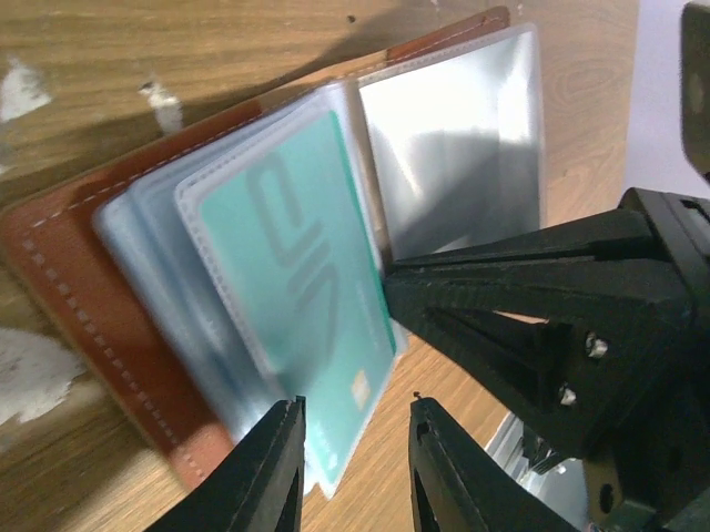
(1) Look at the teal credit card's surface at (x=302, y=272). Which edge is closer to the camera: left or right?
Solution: the left edge
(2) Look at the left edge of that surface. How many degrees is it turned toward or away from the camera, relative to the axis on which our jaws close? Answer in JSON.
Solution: {"direction": "toward", "degrees": 55}
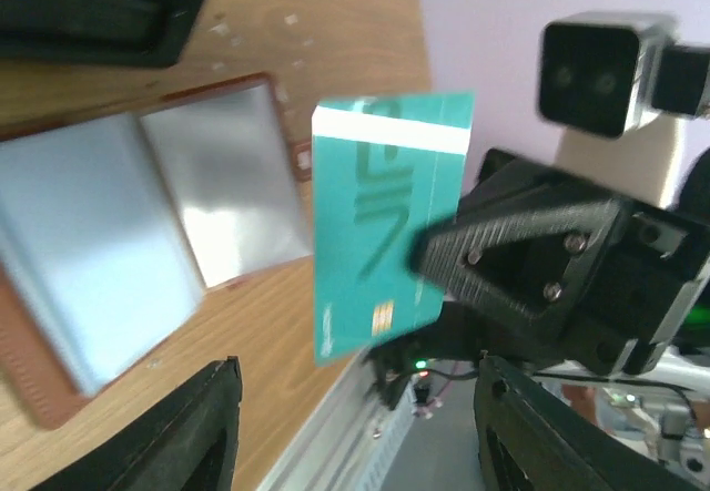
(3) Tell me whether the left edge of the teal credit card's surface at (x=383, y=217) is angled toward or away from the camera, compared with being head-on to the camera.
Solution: toward
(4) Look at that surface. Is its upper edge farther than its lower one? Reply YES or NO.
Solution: NO
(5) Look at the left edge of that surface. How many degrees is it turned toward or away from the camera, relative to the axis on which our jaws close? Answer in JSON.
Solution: {"direction": "toward", "degrees": 27}
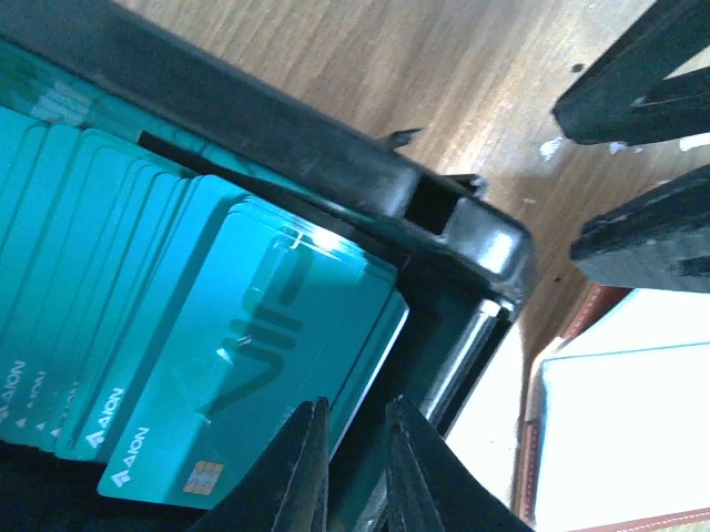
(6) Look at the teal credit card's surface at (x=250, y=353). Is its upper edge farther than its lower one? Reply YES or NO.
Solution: NO
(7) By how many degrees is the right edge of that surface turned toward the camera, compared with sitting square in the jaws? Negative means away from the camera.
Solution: -14
